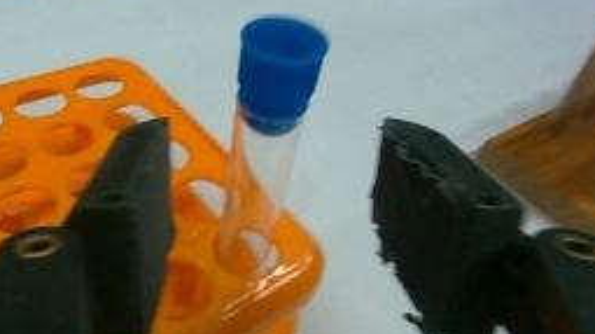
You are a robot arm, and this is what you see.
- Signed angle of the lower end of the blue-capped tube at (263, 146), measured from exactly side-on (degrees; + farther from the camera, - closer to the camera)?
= 49
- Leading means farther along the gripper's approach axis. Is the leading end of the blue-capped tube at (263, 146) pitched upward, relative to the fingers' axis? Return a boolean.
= False
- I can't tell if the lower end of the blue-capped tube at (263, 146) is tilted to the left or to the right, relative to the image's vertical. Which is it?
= Left.
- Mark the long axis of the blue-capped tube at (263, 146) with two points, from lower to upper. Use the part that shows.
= (237, 274) and (289, 17)
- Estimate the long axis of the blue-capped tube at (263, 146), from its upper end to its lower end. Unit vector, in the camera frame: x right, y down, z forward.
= x=-0.19, y=0.66, z=0.72
